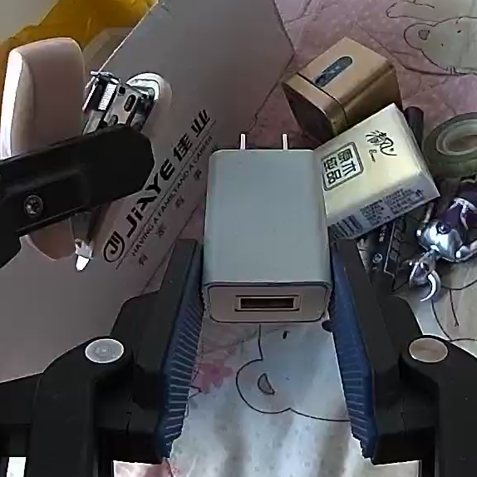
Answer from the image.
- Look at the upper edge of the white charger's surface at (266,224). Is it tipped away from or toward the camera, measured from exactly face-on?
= Away from the camera
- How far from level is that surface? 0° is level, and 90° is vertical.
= 19 degrees
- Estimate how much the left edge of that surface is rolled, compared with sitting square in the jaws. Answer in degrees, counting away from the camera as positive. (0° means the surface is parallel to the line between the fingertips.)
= 1
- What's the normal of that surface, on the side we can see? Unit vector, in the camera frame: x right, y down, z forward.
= (-0.04, -0.56, -0.83)
